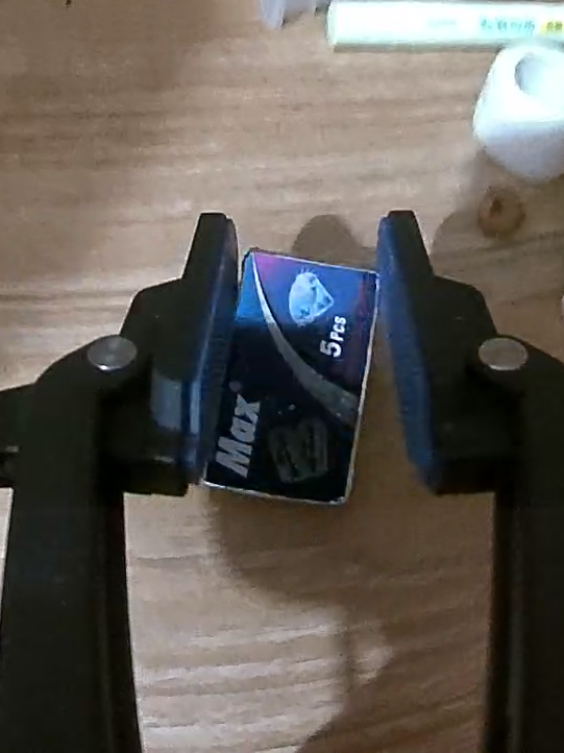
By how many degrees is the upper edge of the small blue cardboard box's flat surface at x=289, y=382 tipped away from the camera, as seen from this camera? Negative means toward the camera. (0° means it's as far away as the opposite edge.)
6
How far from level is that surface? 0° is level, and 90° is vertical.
12°
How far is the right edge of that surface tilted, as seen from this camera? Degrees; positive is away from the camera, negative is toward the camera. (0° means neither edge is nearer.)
-1
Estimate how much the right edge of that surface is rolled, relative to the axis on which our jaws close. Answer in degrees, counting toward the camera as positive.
0
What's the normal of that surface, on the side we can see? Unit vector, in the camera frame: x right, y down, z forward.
[-0.02, -0.12, -0.99]
